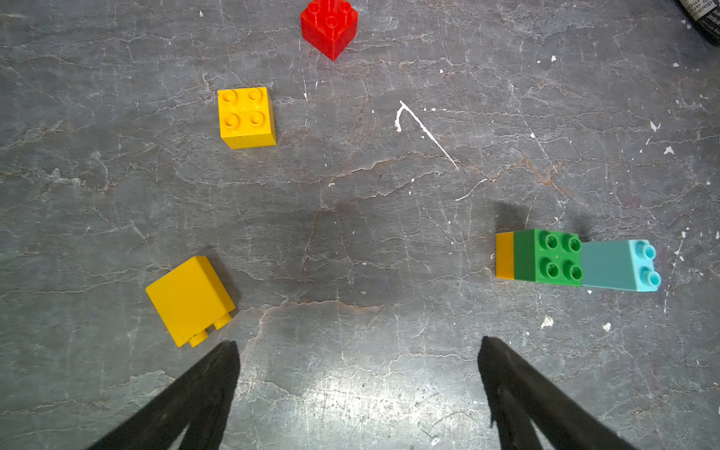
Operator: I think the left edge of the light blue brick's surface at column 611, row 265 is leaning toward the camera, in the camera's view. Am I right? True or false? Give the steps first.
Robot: Normal (right, down, forward): (-0.98, 0.01, -0.18)
Result: false
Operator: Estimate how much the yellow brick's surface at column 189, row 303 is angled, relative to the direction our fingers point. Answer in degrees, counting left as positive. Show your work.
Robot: Normal (right, down, forward): (0.12, -0.12, -0.98)
Fingers: (0.00, -0.48, 0.88)
Result: -9
